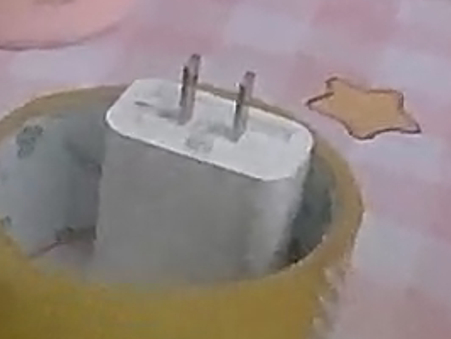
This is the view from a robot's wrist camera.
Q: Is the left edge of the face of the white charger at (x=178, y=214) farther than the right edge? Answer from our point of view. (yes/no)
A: yes
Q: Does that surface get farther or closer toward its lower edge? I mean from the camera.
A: farther
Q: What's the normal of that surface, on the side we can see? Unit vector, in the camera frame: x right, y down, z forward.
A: x=-0.32, y=0.40, z=-0.86
